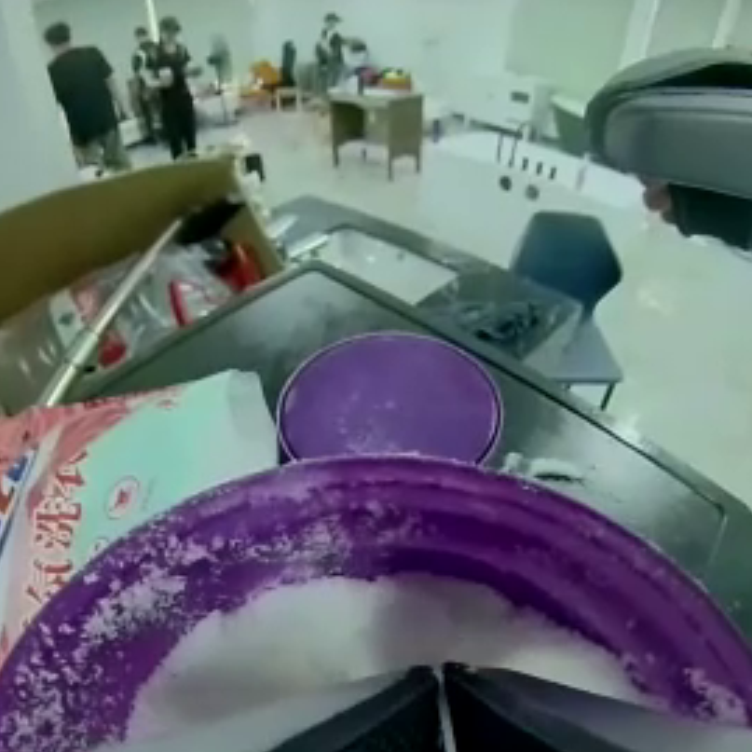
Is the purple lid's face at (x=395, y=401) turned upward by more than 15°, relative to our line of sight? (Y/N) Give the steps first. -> Normal (right, down, forward): x=-0.05, y=-0.67, z=-0.74
Result: Y
